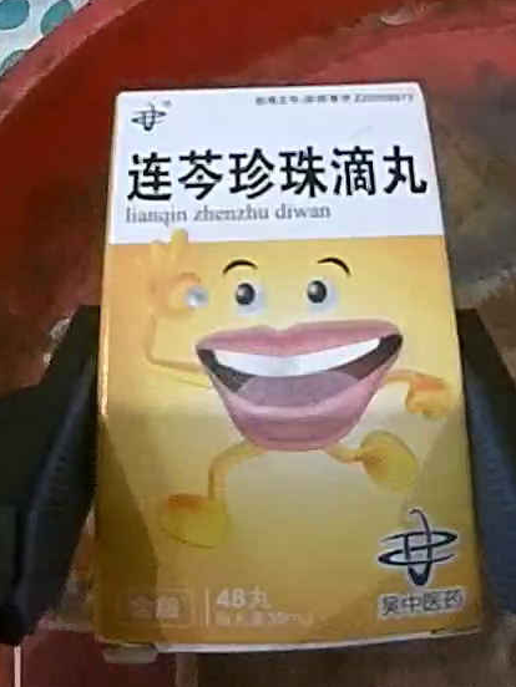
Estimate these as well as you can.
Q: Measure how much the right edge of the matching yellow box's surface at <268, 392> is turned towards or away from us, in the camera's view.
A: 0°
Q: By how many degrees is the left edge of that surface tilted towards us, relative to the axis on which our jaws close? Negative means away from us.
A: 0
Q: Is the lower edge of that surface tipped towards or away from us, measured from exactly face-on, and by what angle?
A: Towards by 7°
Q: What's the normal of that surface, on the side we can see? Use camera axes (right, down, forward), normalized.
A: (-0.01, -0.18, -0.98)
